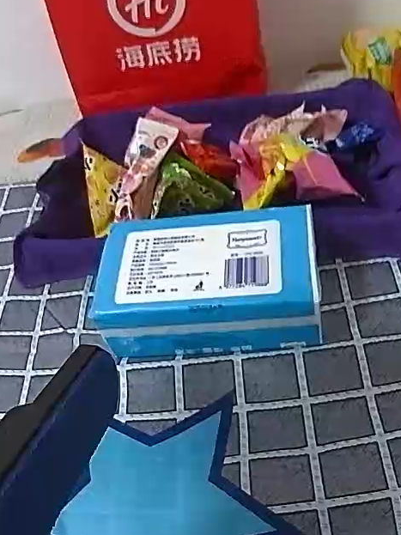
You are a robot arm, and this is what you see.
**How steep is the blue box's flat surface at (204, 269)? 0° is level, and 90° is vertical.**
5°.

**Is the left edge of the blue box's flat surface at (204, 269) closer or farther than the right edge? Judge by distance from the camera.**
Farther.

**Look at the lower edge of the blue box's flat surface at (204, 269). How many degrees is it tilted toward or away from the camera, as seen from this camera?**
38° toward.

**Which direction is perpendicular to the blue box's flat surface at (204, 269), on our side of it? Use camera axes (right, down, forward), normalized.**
x=-0.22, y=-0.61, z=-0.76

